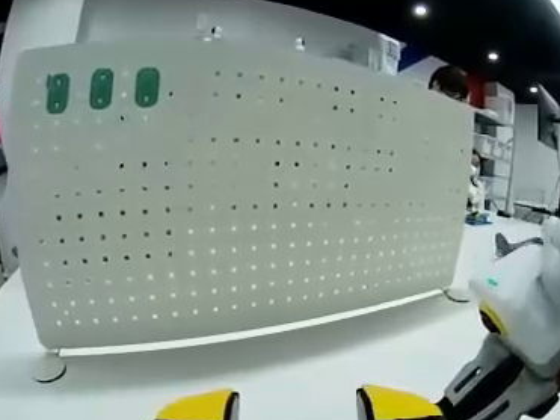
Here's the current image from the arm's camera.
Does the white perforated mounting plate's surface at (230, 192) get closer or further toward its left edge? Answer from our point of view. Closer
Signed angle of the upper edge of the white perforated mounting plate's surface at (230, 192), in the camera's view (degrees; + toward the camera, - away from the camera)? 8
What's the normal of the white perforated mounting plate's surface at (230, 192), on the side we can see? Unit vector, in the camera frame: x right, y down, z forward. (0.38, 0.18, -0.91)
